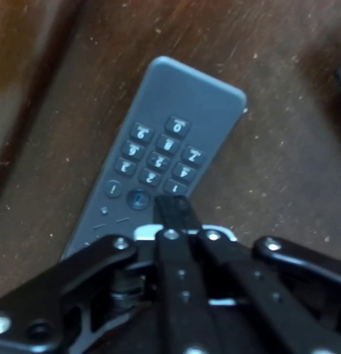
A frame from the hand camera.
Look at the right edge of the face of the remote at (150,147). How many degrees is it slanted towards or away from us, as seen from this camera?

0°

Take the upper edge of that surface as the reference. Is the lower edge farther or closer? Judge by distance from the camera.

Farther

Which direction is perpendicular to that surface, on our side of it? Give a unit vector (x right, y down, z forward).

x=0.05, y=0.45, z=-0.89

